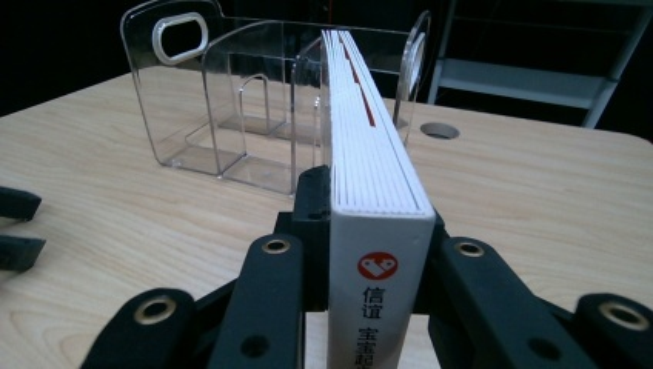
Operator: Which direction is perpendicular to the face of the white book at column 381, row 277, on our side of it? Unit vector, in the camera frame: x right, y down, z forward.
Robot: (0.00, 0.48, -0.88)
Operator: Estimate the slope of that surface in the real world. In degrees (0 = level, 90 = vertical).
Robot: 83°
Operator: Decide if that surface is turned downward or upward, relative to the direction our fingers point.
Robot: down
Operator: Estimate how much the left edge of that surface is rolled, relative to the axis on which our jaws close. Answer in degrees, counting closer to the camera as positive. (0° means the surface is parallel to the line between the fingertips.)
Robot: 0
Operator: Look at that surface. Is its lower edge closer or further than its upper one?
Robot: further
